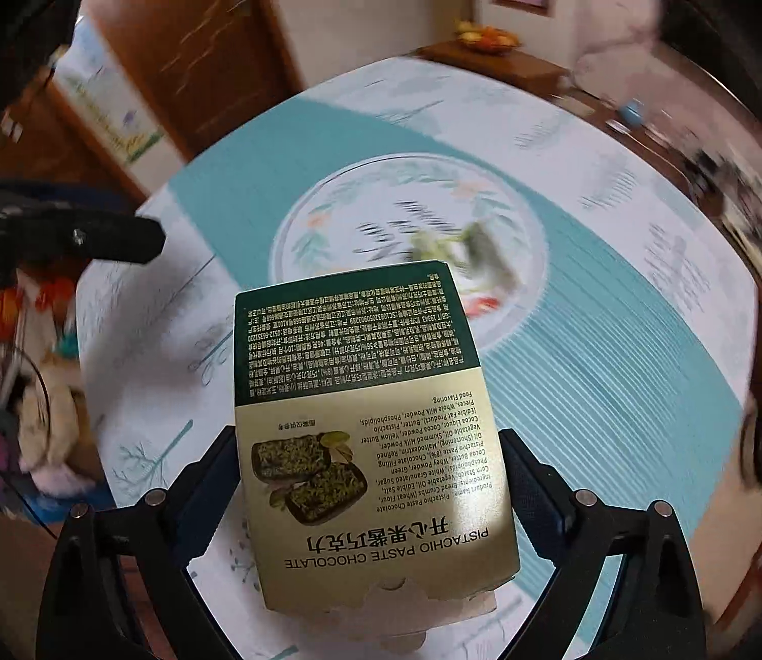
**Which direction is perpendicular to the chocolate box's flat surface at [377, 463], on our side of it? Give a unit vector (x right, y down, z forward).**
[0.02, -0.44, -0.90]

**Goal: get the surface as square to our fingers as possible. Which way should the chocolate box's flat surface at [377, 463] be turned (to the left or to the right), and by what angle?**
turn it 2 degrees right

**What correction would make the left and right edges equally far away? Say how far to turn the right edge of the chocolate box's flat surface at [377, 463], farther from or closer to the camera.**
turn it 1 degree closer to the camera

